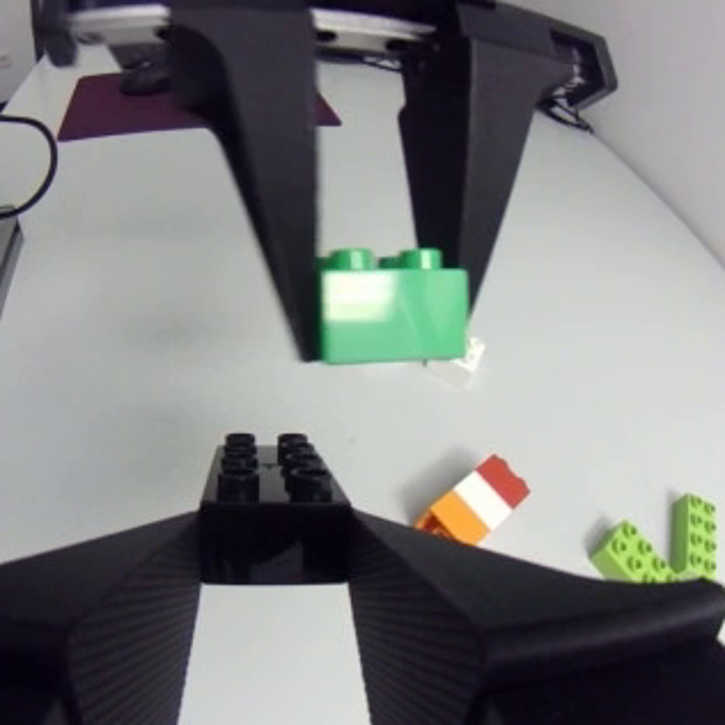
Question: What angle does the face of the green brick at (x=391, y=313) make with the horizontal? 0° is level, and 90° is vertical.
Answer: 48 degrees

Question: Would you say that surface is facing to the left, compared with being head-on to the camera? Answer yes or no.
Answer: no

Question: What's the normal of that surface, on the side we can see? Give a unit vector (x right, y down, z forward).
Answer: x=0.27, y=0.13, z=-0.95

